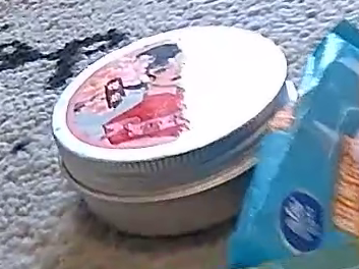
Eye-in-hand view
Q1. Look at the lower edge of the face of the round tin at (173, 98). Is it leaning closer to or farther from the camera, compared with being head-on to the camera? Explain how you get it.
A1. Normal (right, down, forward): (-0.24, -0.78, -0.57)
Result: Closer to the camera.

